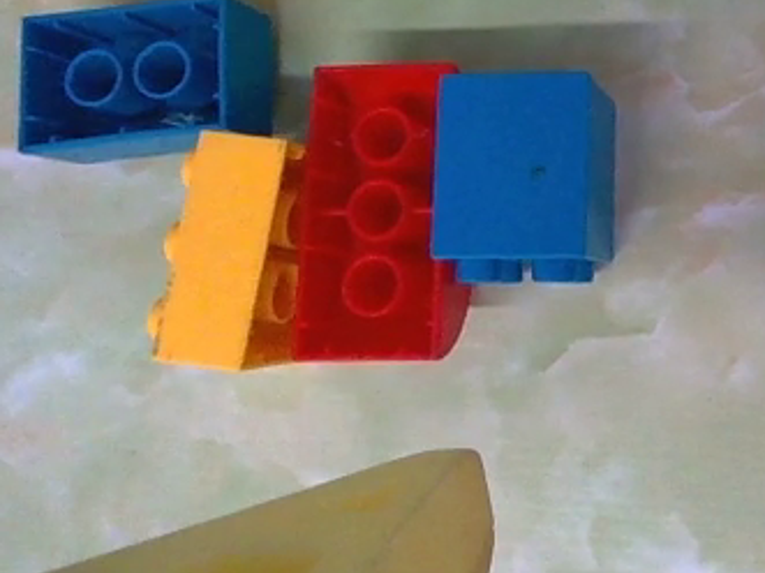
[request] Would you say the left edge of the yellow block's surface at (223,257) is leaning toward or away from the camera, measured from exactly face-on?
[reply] away
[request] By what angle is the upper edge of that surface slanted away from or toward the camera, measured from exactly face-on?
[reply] 3° away
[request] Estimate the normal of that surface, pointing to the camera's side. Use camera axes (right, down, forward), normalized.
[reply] x=-0.40, y=-0.01, z=-0.92
